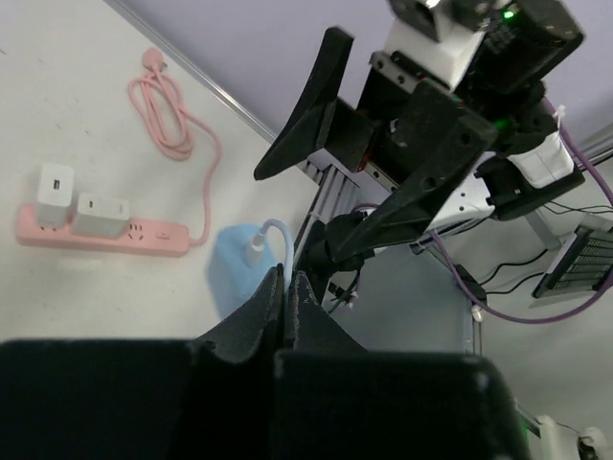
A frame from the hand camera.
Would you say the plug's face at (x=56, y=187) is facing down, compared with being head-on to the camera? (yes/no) no
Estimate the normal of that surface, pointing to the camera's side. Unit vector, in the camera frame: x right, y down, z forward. [0.58, -0.44, -0.69]
